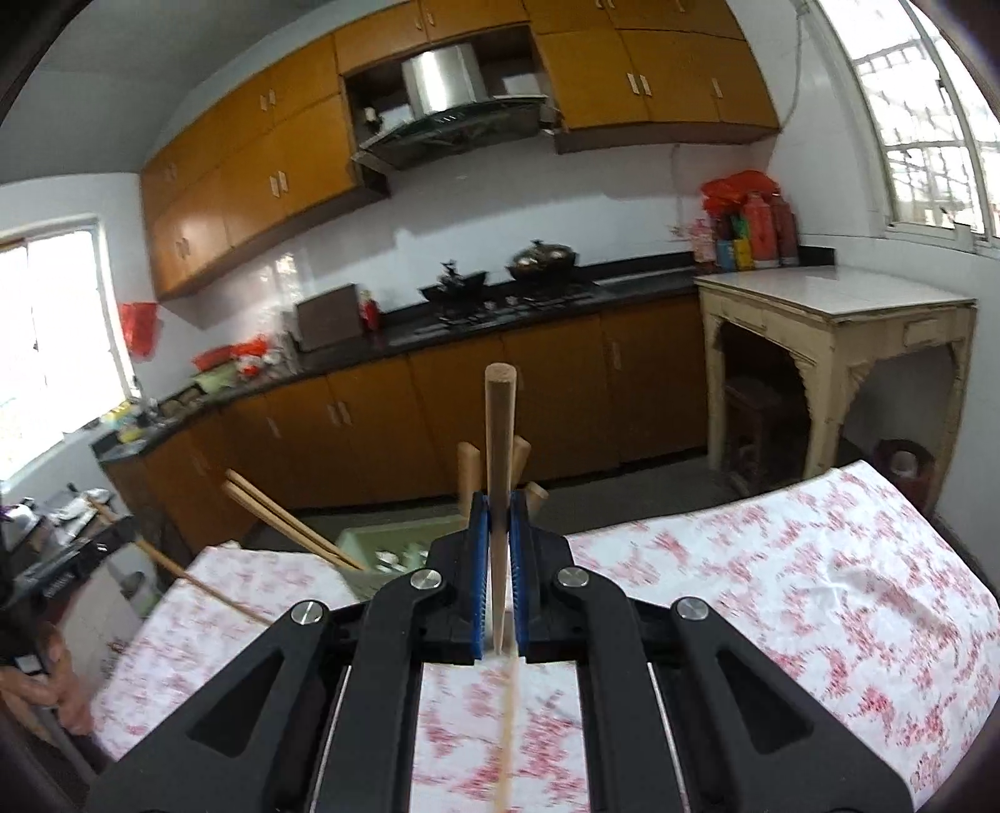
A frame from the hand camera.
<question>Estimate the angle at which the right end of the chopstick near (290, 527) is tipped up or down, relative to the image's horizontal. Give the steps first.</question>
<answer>Ends: right (362, 571); left (222, 477)
Result: 34° down</answer>
